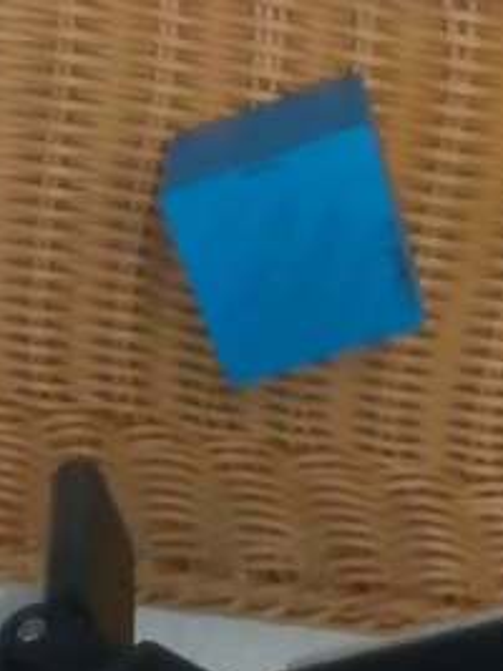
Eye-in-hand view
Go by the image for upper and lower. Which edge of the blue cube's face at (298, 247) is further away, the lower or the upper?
lower

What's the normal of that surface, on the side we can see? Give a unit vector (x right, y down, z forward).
x=-0.03, y=0.45, z=-0.89

